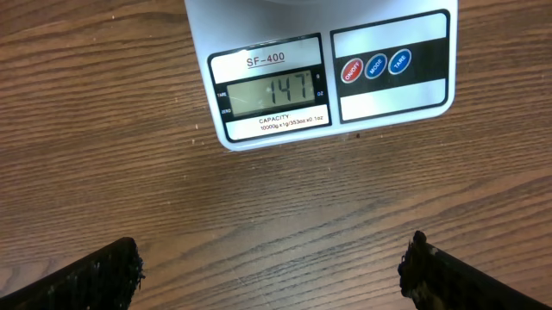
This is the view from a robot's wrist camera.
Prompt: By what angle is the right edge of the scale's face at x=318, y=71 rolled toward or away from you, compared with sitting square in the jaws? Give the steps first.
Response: Normal (right, down, forward): [0.00, 0.33, -0.95]
Line between the fingertips: [1.00, 0.01, 0.00]
Result: 0 deg

